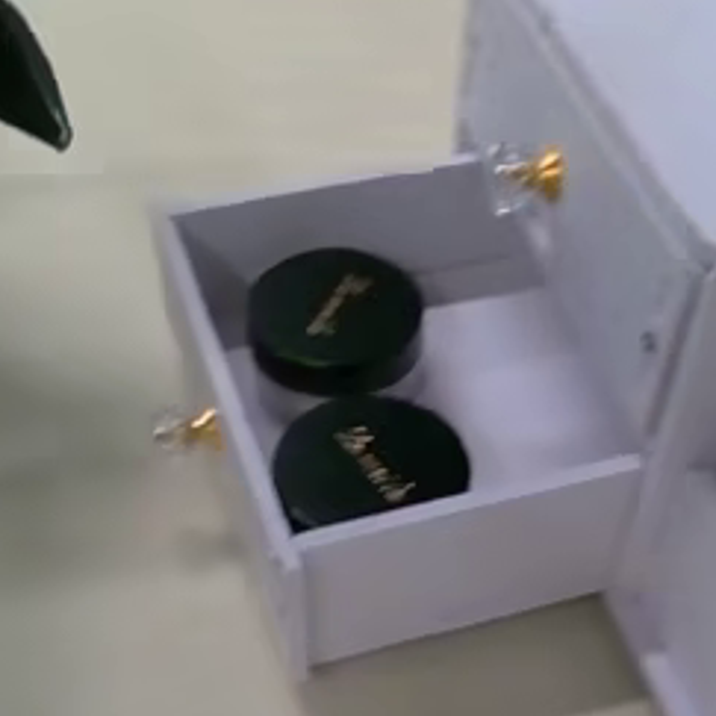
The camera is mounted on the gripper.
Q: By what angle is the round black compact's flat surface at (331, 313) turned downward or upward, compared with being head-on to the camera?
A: up by 47 degrees
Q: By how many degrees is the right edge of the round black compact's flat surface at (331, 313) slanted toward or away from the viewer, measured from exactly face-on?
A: toward by 3 degrees
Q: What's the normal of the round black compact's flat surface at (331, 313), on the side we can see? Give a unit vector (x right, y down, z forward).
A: x=-0.02, y=-0.71, z=-0.71
